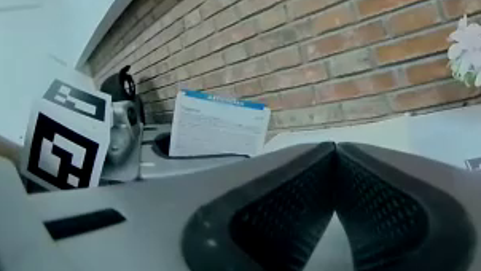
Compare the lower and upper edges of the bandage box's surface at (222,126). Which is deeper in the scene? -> Lower
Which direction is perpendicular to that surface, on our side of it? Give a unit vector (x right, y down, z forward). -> [0.03, 0.39, -0.92]
